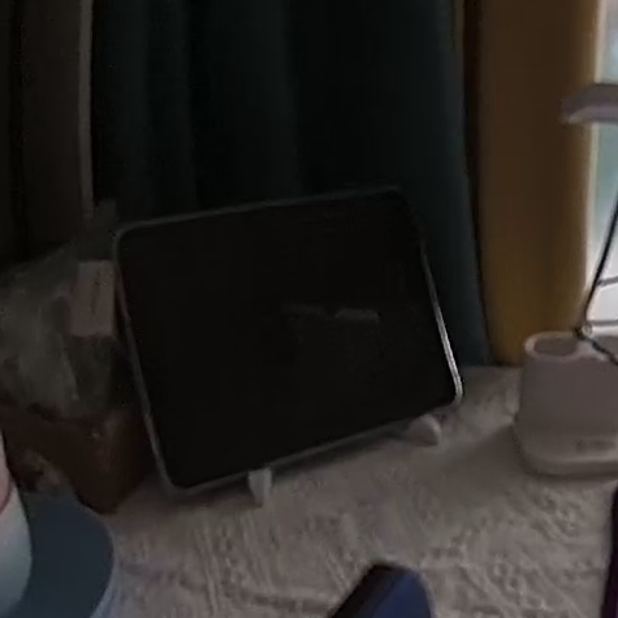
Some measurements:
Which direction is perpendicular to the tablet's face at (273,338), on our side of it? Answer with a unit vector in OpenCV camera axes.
(0.35, -0.19, -0.92)

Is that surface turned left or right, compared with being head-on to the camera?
Right

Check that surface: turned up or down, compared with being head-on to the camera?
Up

